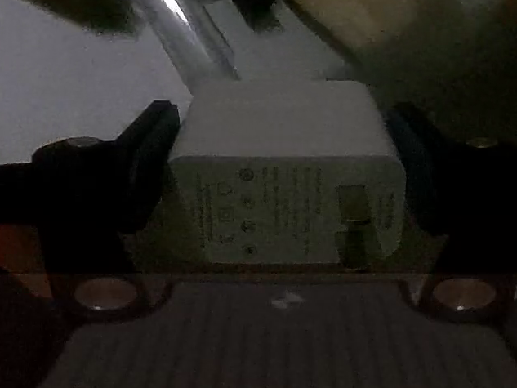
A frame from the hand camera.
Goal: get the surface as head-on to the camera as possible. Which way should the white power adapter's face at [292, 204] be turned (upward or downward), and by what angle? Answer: turn it upward by 22°
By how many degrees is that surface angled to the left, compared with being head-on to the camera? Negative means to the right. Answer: 2
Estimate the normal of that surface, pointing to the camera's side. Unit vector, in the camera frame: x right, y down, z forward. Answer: (-0.08, 0.35, -0.93)
